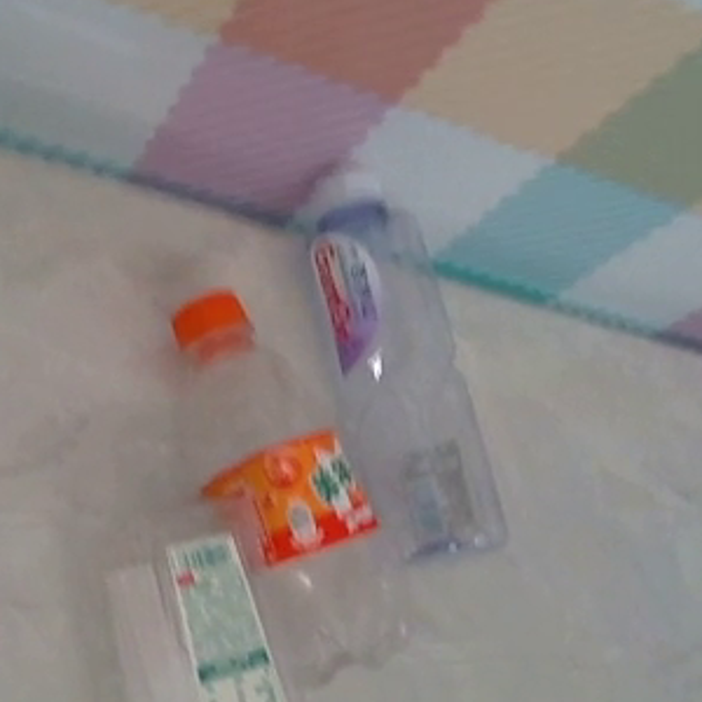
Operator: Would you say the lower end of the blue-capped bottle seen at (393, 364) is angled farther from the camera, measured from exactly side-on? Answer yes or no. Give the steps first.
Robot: Ends: lower (443, 558); upper (342, 169)
Axis, upper to lower (right, down, forward): (0.24, 0.93, -0.28)
Result: No.
